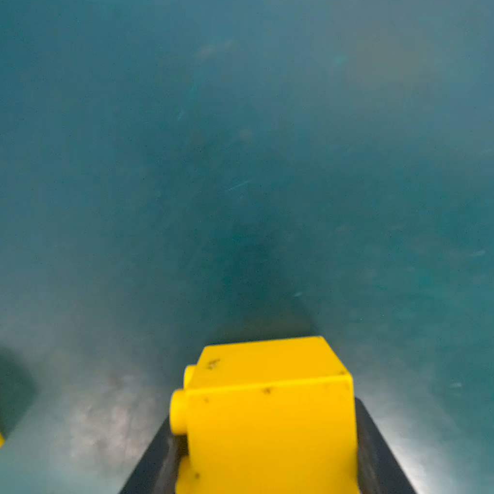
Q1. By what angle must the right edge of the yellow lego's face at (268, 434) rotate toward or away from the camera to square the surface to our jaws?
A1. turn it toward the camera by 2 degrees

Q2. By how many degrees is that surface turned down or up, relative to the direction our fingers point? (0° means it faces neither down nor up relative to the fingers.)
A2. up by 29 degrees

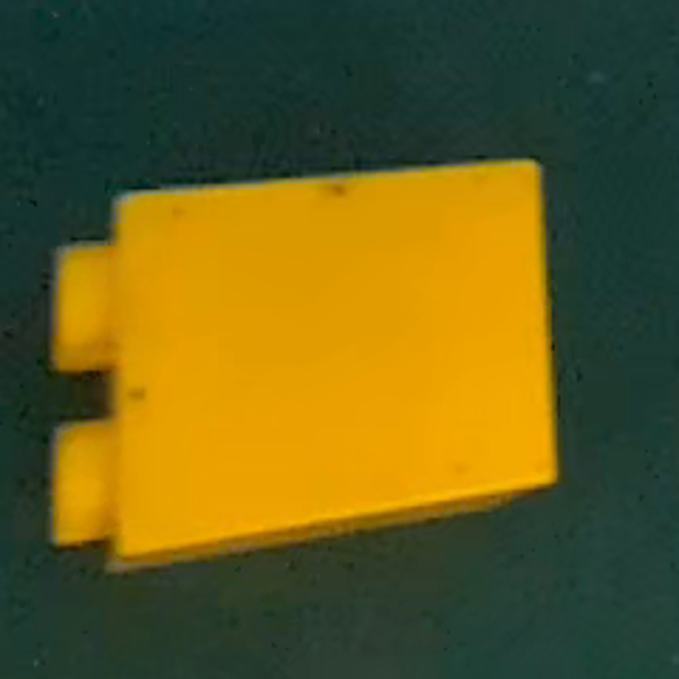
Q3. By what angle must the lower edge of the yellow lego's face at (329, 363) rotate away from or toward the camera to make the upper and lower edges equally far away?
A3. turn it away from the camera by 8 degrees

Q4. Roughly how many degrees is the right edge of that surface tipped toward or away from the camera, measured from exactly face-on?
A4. away by 7 degrees

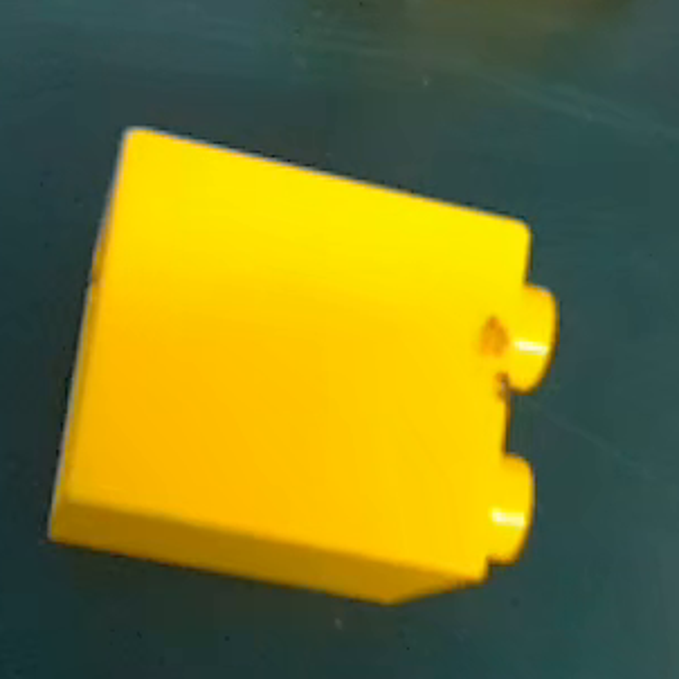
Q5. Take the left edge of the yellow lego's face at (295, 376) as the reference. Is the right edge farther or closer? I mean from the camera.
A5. farther

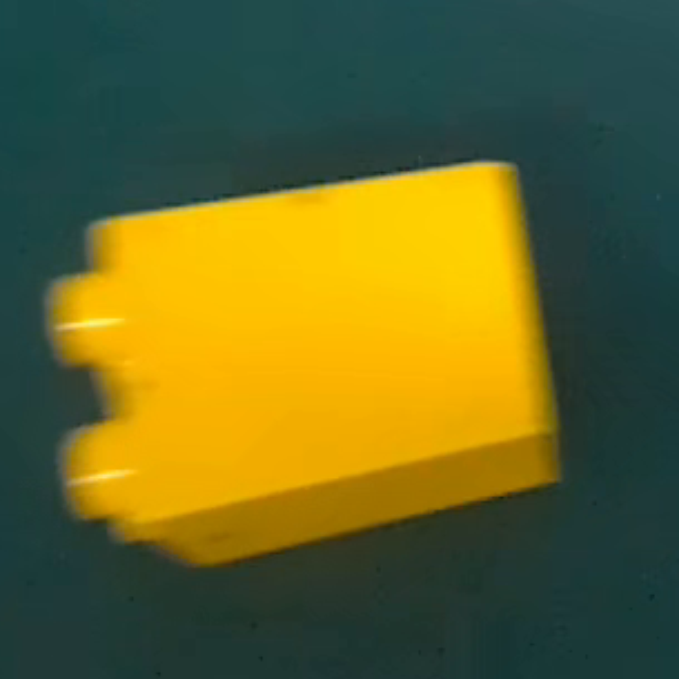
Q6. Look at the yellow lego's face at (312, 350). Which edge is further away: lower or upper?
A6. upper

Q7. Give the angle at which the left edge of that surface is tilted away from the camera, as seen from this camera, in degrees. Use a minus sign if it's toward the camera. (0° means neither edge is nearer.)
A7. 8

